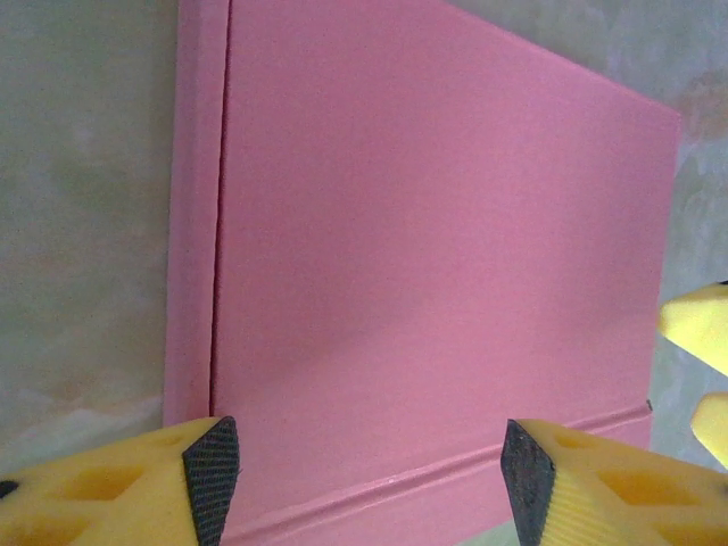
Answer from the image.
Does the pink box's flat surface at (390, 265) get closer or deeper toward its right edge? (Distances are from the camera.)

Deeper.

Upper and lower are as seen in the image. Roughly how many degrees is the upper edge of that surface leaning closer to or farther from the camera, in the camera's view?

Closer by 6°.

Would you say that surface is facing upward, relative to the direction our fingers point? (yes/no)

Yes.

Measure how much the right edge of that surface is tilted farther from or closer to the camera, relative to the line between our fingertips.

Farther by 35°.

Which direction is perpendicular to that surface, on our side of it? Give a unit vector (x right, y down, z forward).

(0.56, 0.10, -0.83)

